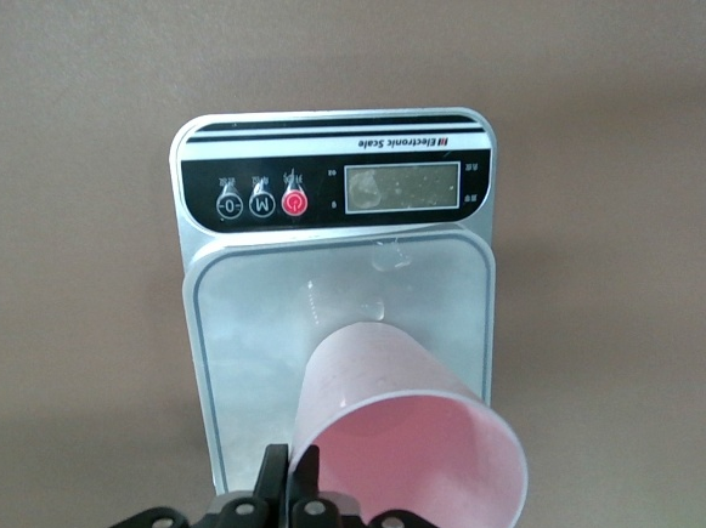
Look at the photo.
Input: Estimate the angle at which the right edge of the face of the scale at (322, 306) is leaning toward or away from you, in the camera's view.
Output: Away from me by 5 deg.
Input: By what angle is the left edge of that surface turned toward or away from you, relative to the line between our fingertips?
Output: Toward me by 5 deg.
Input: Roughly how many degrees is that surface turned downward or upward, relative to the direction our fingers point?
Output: Downward by 10 deg.
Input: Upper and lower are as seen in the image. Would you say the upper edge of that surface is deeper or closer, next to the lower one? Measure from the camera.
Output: Closer.
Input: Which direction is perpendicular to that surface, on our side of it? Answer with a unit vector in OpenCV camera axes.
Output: x=0.15, y=0.19, z=-0.97
